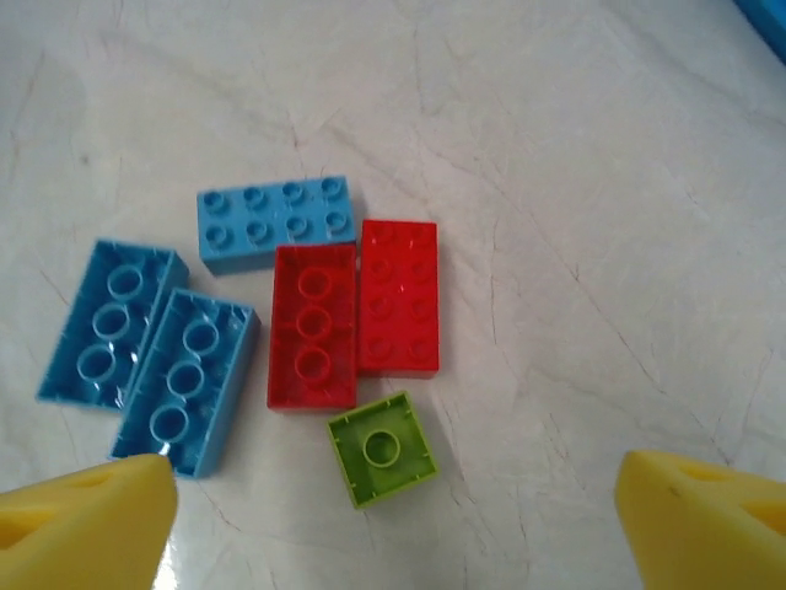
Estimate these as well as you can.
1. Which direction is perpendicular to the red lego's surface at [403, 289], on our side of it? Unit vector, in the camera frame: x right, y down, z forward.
[0.14, -0.35, -0.93]
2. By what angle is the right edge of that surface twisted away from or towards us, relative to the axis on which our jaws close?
8 degrees away.
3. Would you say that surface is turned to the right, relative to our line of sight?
Yes.
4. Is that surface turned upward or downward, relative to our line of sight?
Up.
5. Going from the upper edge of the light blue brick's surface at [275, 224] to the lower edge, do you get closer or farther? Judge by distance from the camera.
Closer.
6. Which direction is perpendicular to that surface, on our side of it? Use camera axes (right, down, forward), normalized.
[0.07, -0.33, -0.94]
